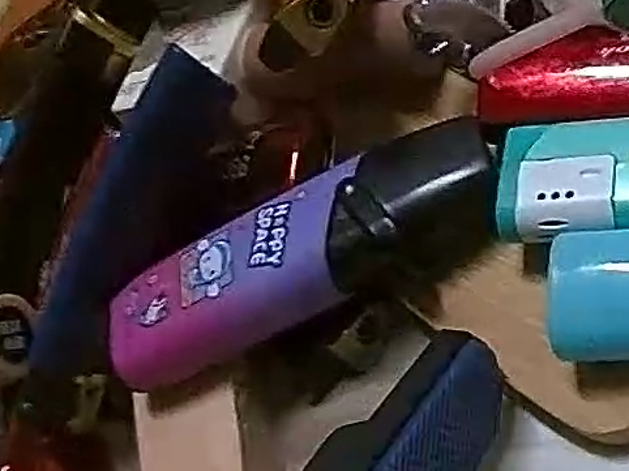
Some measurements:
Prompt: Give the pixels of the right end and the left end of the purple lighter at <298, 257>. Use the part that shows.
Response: <493, 157> and <111, 360>

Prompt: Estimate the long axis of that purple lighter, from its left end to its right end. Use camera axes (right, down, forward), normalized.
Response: x=0.86, y=-0.43, z=-0.27

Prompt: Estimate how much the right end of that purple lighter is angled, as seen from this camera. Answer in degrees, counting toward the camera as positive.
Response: 19

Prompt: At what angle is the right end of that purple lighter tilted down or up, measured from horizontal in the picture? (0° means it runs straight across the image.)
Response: Up by 28°.

